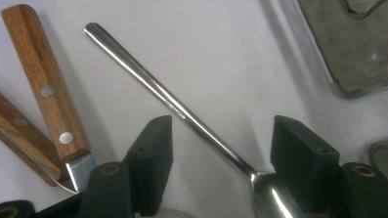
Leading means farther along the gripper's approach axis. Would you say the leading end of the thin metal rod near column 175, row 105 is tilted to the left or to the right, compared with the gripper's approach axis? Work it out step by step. Ends: left column 86, row 25; right column 254, row 176
Axis, right to left (right, down, forward): [-0.74, -0.66, 0.16]
Fingers: [0.04, -0.27, 0.96]
Result: to the left
